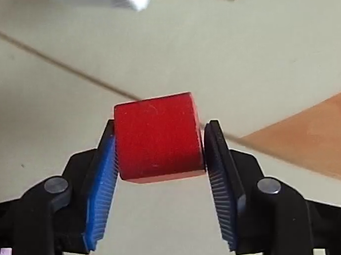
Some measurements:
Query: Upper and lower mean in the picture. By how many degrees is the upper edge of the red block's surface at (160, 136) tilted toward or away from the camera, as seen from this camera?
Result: 9 degrees away
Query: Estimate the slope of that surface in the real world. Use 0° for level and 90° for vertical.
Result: 7 degrees
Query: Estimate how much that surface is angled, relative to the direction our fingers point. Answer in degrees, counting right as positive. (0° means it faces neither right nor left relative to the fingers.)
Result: -11
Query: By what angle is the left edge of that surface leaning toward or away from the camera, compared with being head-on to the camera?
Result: 8 degrees away
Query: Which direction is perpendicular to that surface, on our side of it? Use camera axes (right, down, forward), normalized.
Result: [-0.11, -0.18, -0.98]
